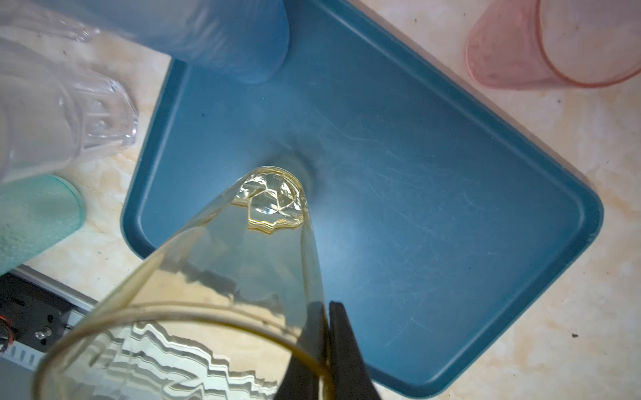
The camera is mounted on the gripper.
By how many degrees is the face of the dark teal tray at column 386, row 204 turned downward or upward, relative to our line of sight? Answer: down by 18 degrees
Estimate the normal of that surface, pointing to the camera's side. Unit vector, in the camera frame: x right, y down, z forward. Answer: x=-0.03, y=0.29, z=-0.96
